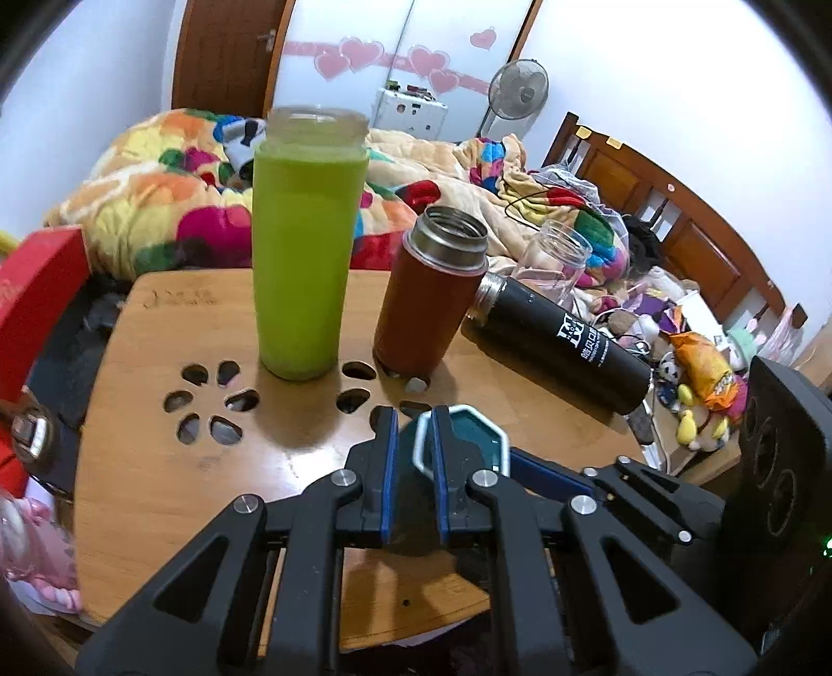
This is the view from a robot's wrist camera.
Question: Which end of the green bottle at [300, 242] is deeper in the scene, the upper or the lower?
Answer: The lower end

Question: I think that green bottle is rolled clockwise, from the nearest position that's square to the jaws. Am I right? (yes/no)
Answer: Yes

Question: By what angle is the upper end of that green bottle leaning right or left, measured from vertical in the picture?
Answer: 5 degrees right

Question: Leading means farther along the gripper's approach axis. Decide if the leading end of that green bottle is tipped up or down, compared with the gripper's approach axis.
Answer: Down

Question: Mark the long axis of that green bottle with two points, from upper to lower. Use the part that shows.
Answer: [321, 107] and [296, 379]

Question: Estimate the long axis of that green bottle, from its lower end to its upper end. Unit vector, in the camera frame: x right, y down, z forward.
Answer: [0.27, -0.69, -0.67]

